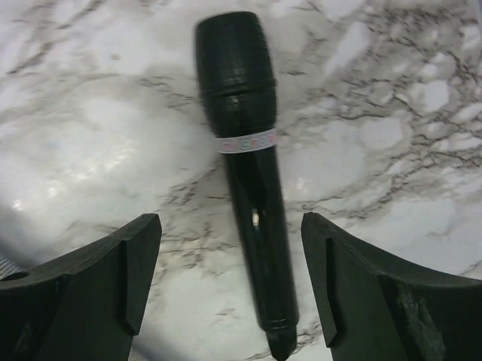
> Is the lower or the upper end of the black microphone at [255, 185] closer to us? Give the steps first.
Ends: upper [224, 13]; lower [286, 359]
Axis, lower to upper (right, down, forward): [-0.18, -0.94, -0.28]
Result: The upper end
